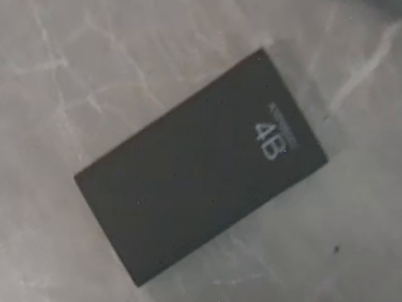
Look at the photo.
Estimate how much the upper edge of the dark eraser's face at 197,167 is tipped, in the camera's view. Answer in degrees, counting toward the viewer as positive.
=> -3
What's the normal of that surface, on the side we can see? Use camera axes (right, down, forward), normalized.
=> x=-0.02, y=-0.08, z=-1.00
